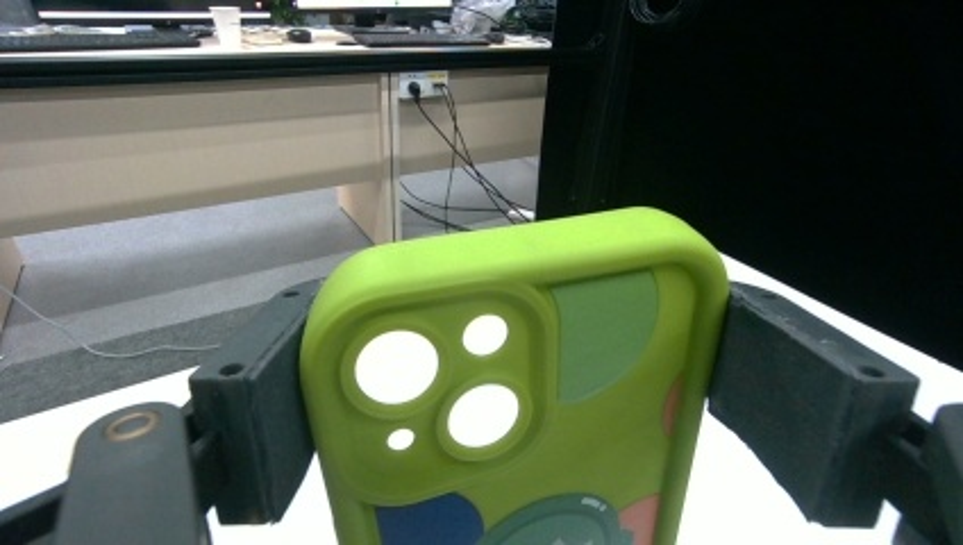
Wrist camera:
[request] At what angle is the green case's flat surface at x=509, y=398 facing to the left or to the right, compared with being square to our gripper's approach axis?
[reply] 12° right
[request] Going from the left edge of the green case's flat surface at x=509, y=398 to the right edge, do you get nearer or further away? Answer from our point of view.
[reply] Further away
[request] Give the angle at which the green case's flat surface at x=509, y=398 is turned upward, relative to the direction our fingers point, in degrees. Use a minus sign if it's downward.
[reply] -1
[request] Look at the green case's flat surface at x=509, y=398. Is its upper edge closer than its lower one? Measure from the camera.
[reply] Yes
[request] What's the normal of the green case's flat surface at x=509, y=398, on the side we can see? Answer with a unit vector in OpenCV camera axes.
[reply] [0.21, 0.33, -0.92]
